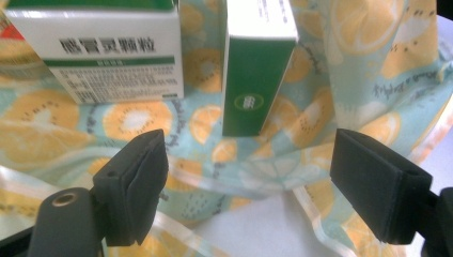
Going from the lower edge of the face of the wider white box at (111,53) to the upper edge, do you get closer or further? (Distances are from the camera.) closer
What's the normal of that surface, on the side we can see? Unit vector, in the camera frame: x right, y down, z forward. x=0.25, y=0.86, z=-0.45
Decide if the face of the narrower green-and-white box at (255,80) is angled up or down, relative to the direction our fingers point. down
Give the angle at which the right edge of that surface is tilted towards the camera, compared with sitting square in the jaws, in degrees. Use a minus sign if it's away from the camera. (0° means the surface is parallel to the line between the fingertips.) -2
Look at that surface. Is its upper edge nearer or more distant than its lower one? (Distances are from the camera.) nearer
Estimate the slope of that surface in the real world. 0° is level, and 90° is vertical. 88 degrees
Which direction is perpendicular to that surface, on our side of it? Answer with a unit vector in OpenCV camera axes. x=0.04, y=0.89, z=-0.46
